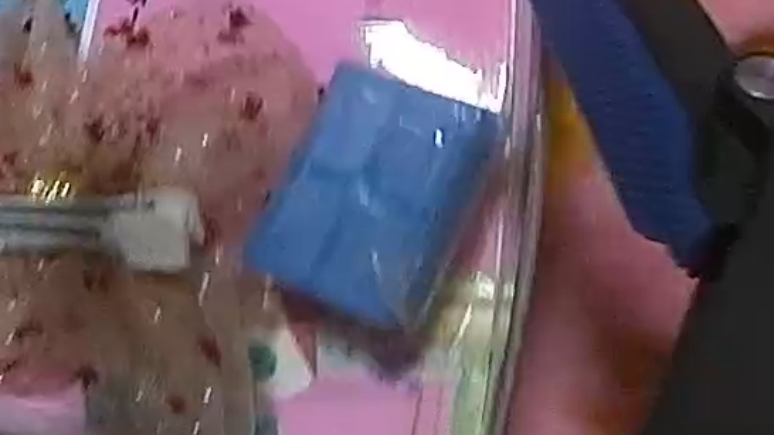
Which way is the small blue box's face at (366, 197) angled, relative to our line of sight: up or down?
Up.

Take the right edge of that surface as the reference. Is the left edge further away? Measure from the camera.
Yes.

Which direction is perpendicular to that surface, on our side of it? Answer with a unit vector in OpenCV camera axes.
[-0.22, -0.12, -0.97]

